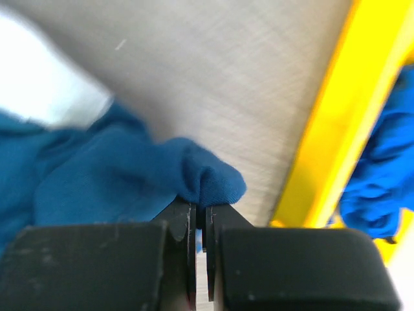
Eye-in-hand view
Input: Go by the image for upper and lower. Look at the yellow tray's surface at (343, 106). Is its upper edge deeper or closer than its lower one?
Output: Deeper.
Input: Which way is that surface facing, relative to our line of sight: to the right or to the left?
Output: Left.
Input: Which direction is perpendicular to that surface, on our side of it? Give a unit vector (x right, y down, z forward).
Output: x=-0.92, y=-0.16, z=-0.36
